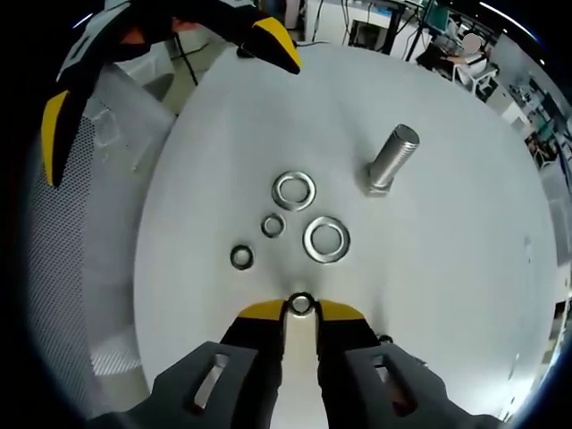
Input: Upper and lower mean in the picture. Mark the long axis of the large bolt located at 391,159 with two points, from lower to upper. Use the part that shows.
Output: 370,190 and 410,128
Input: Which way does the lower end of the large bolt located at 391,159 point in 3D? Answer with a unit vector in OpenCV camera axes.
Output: x=0.04, y=0.37, z=0.93
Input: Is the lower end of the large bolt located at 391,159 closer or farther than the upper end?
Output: farther
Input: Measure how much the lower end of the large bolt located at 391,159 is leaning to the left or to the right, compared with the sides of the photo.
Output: left by 33 deg
